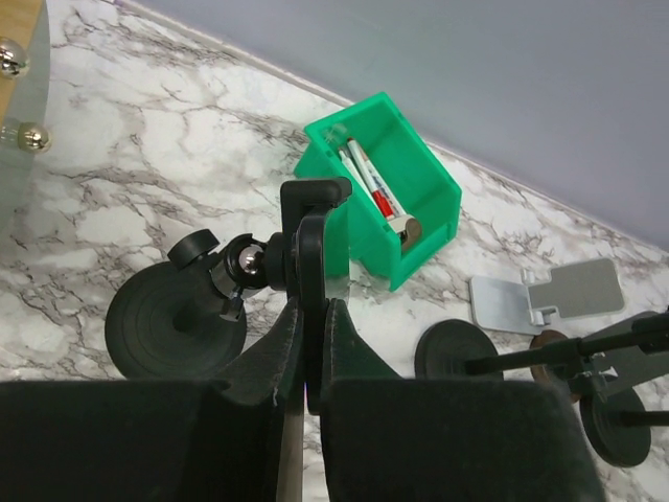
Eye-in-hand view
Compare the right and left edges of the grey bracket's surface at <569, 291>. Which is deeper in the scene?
Left
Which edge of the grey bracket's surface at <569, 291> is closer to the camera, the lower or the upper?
Lower
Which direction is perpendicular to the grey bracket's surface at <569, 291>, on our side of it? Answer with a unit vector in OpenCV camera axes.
[-0.65, -0.26, -0.72]
